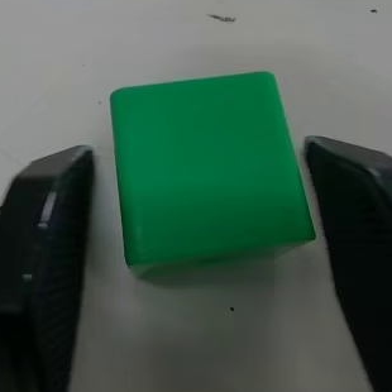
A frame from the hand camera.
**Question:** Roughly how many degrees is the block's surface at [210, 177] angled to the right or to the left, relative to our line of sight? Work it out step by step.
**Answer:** Normal (right, down, forward): [0.03, -0.25, -0.97]
Result: 3° right

